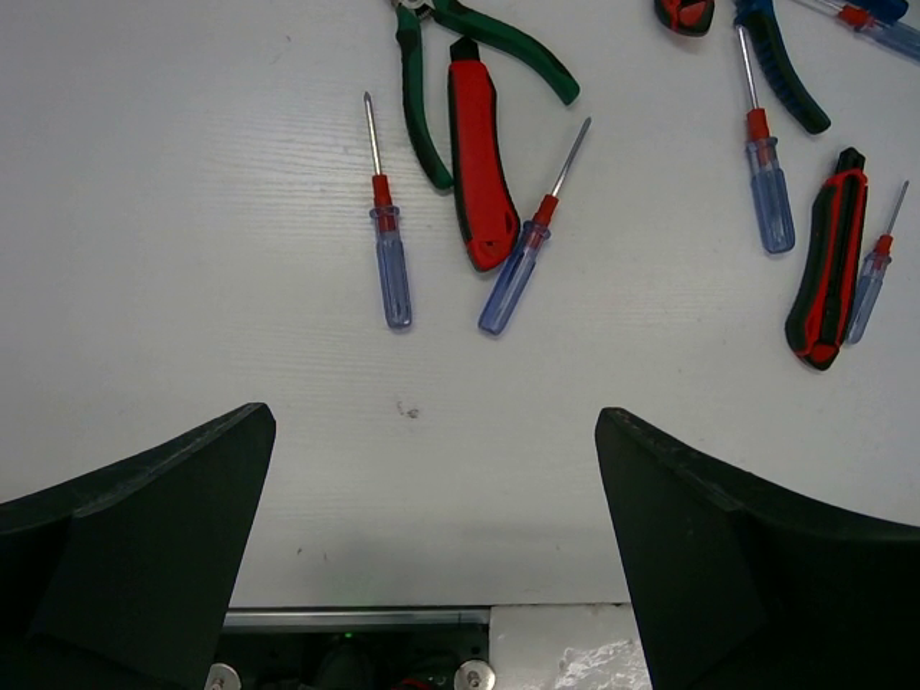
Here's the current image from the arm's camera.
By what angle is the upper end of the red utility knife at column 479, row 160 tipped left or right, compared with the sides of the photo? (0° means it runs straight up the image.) Left by 8 degrees.
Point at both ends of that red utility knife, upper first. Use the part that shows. column 462, row 38 and column 494, row 269
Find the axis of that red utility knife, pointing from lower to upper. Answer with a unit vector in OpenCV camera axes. x=-0.13, y=-0.99, z=0.02
